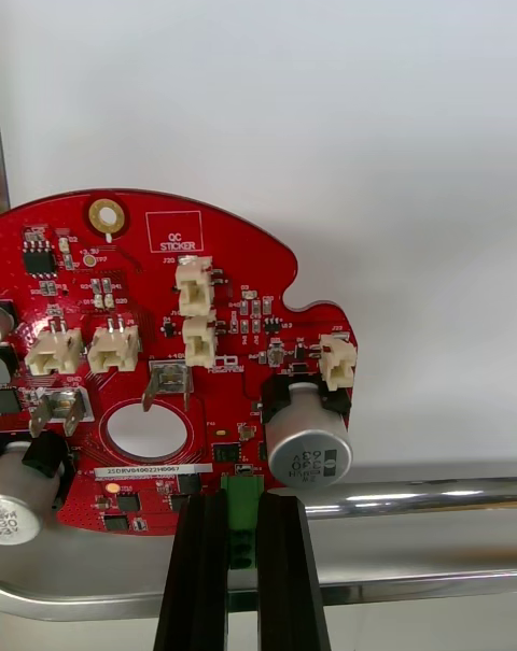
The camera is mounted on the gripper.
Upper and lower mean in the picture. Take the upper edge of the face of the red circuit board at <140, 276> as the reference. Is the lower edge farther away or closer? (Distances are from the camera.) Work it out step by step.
Normal (right, down, forward): x=0.07, y=0.48, z=-0.87
Result: farther away
